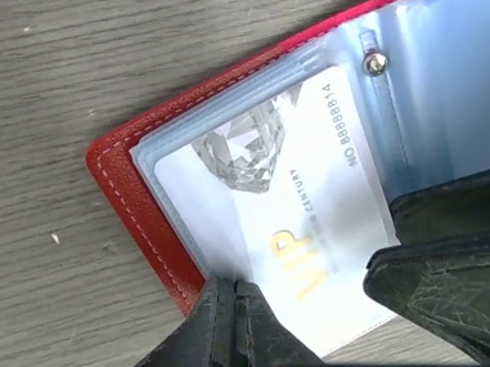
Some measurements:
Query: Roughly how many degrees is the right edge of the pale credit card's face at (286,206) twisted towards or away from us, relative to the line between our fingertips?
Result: 13° away
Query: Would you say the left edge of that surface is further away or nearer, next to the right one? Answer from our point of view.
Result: nearer
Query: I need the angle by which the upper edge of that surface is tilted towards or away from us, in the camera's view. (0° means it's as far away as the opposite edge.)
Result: 21° towards
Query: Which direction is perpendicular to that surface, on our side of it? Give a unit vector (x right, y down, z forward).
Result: (0.23, 0.30, -0.93)
